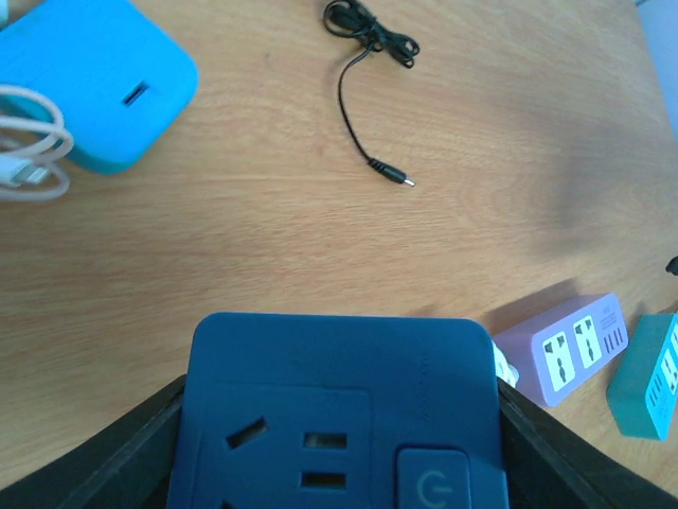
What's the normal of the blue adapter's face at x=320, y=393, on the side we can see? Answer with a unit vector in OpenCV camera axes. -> x=-0.03, y=-0.37, z=-0.93
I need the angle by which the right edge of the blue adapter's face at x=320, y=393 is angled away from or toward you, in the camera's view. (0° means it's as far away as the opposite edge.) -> 4 degrees toward.
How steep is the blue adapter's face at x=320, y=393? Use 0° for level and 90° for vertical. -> 39 degrees.
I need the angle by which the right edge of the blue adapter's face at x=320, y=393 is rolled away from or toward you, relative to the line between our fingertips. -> 2 degrees toward.
